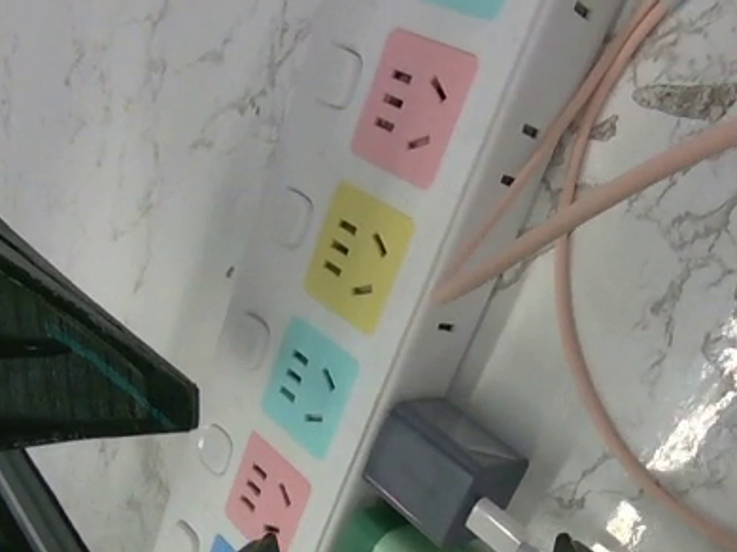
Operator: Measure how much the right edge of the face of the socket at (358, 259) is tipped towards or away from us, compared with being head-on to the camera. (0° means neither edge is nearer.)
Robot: towards by 45 degrees
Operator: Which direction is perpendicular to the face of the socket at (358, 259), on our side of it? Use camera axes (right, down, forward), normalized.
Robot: (-0.69, -0.11, -0.72)
